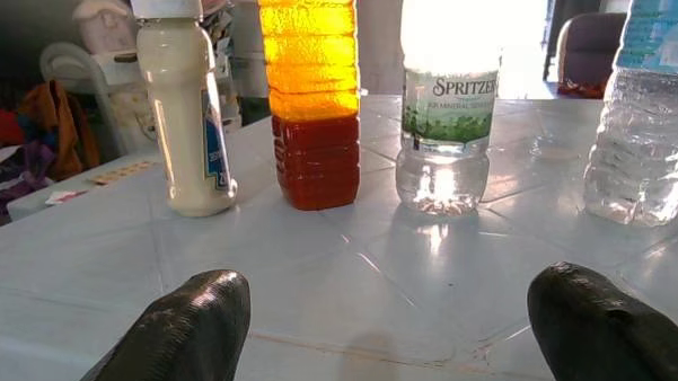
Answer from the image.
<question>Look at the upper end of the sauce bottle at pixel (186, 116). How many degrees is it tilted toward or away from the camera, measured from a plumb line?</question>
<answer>Away by 3 deg.</answer>
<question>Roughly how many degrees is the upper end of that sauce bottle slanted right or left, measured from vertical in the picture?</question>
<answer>Left by 11 deg.</answer>
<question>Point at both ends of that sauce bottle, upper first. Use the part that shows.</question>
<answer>(164, 0) and (205, 215)</answer>
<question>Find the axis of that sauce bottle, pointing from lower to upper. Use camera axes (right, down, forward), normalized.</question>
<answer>[-0.05, -0.96, -0.28]</answer>
